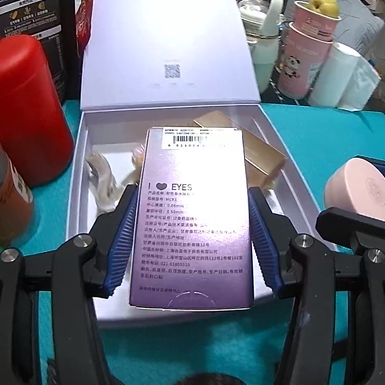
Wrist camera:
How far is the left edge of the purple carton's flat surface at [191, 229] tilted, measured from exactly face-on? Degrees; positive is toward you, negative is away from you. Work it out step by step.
Normal (right, down, forward): x=0.03, y=-0.36, z=-0.93
Result: 2
